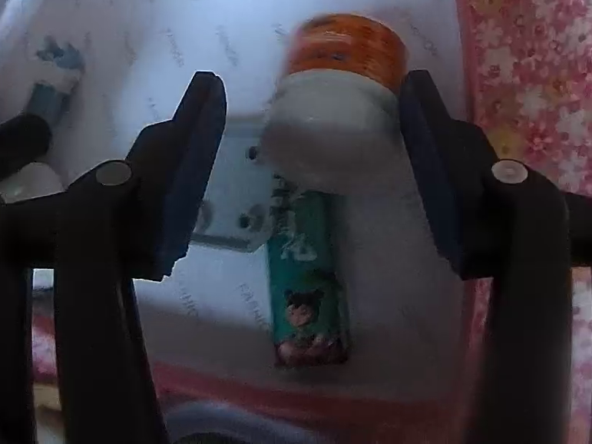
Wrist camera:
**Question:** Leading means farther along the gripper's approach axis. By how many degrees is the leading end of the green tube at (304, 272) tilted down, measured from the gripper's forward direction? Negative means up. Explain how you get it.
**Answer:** Ends: upper (299, 176); lower (310, 366)
Axis, lower to upper (right, down, forward): [-0.04, -0.99, 0.09]
Fingers: [0.03, -0.73, 0.69]
Result: -38

